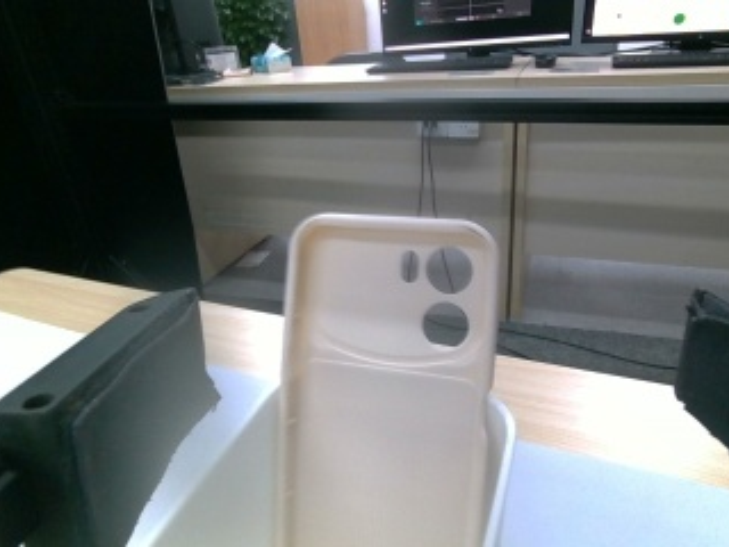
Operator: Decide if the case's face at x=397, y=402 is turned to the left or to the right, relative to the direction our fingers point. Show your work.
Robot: Normal (right, down, forward): (-0.32, 0.05, -0.95)
Fingers: (0.05, -0.31, 0.95)
Result: Left.
